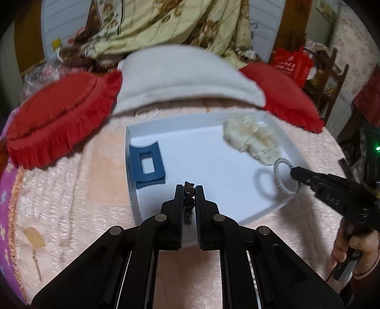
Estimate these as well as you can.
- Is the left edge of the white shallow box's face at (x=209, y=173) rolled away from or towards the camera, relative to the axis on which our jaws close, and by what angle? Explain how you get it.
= Normal (right, down, forward): (0.11, -0.60, -0.79)
Line between the fingertips: (1.00, 0.01, 0.03)
Result: 5° towards the camera.
